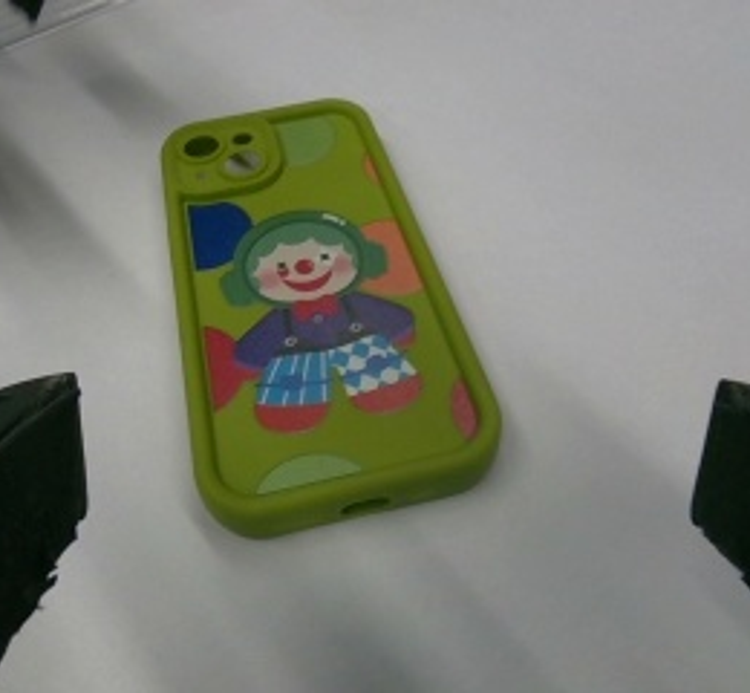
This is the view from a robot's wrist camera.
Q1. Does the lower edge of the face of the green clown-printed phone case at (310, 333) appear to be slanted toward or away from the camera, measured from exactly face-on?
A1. Toward the camera.

